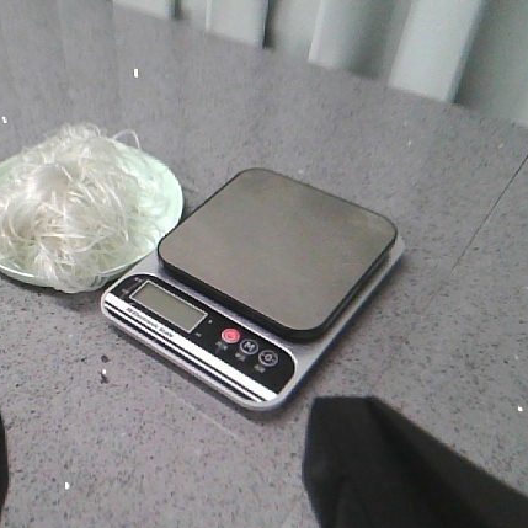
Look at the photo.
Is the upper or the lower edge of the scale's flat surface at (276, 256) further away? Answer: The upper edge.
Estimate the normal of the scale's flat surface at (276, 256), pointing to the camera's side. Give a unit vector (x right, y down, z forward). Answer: (0.10, -0.72, -0.69)
